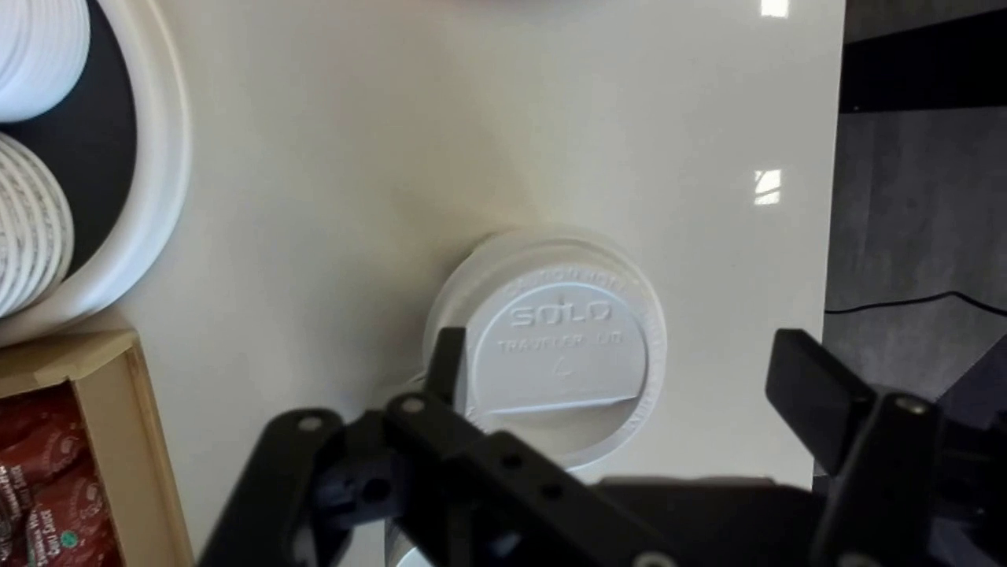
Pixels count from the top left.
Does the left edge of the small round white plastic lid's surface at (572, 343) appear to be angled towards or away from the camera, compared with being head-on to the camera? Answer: Towards.
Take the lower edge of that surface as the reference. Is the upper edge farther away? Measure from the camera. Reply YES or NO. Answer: NO
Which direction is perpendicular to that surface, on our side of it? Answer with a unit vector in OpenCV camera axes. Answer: [0.15, 0.27, -0.95]
